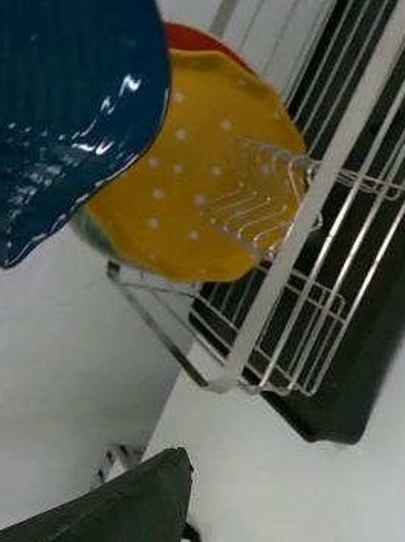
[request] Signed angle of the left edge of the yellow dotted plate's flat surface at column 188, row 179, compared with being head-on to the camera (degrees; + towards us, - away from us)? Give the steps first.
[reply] Normal (right, down, forward): x=0.06, y=0.17, z=-0.98
Result: 2
